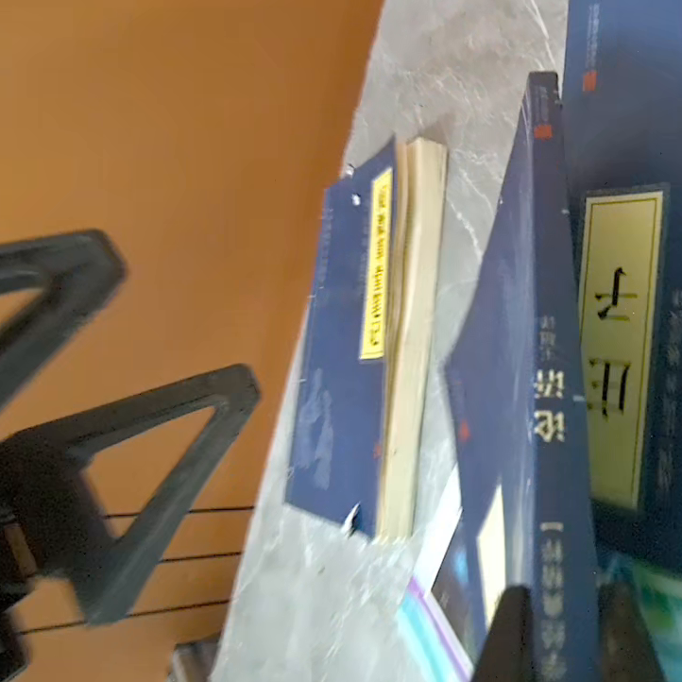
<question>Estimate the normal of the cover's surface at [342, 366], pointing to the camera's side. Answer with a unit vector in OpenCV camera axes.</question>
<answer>x=-0.92, y=-0.11, z=-0.37</answer>
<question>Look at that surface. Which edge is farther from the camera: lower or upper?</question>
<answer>the upper edge</answer>
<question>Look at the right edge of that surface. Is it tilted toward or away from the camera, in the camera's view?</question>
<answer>toward the camera</answer>
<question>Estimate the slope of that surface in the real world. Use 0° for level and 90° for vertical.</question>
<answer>4 degrees</answer>
